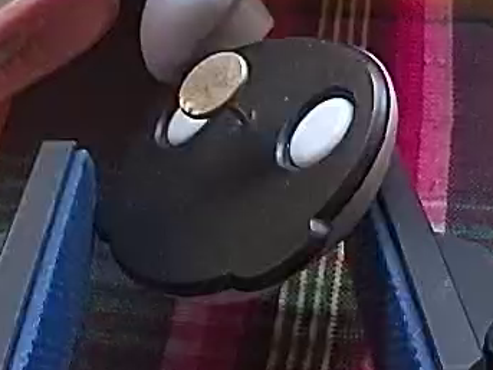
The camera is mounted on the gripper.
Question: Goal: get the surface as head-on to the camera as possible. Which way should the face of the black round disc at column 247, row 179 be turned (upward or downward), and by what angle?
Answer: Turn it down by 35°

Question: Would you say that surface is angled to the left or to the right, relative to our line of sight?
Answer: Left

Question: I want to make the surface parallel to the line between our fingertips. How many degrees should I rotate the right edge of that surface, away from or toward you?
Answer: Turn it away from me by 24°

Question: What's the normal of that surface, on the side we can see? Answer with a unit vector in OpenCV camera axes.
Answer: [-0.38, -0.52, -0.77]

